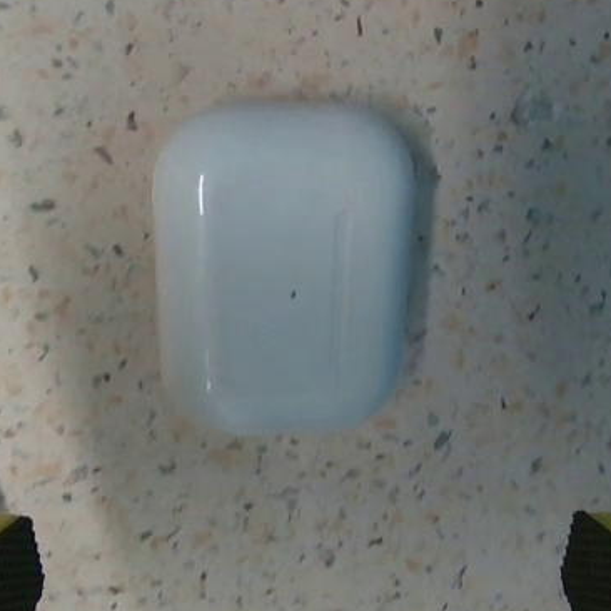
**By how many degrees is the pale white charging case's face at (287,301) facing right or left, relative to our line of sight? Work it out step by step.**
Normal (right, down, forward): [0.20, 0.30, -0.93]
Result: right by 10°

